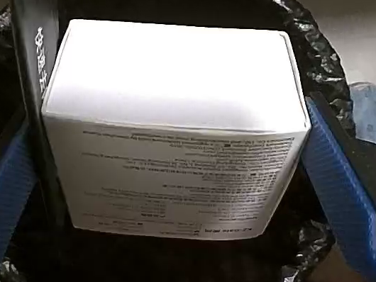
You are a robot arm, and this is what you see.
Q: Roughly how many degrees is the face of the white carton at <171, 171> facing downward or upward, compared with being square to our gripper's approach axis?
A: Downward by 16 degrees.
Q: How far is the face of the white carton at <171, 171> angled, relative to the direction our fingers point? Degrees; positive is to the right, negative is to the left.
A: -4
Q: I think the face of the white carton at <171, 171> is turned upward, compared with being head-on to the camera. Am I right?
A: No.
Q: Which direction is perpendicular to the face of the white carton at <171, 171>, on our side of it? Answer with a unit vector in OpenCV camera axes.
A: [-0.02, 0.77, -0.64]
